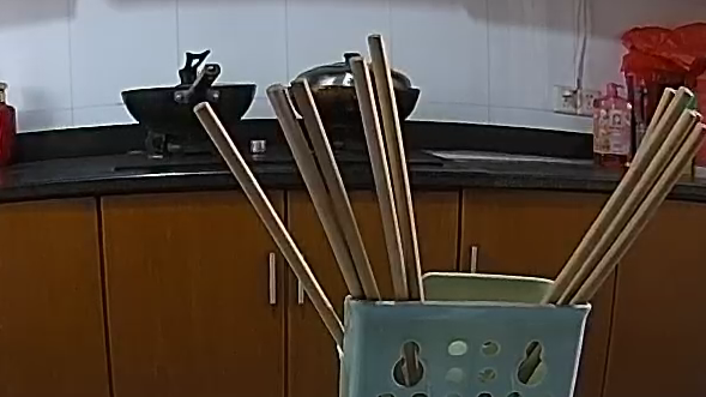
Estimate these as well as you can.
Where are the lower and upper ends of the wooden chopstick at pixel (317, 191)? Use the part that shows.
(358, 299) and (273, 85)

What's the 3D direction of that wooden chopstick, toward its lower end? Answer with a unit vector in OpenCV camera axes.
x=0.29, y=0.83, z=0.48

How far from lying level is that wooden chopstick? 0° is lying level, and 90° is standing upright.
59 degrees

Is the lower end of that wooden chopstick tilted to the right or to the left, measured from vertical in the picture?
Right

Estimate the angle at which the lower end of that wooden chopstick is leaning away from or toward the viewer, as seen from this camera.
28 degrees away

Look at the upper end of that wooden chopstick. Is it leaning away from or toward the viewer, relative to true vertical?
Toward

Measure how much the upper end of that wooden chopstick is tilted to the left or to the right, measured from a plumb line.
21 degrees left

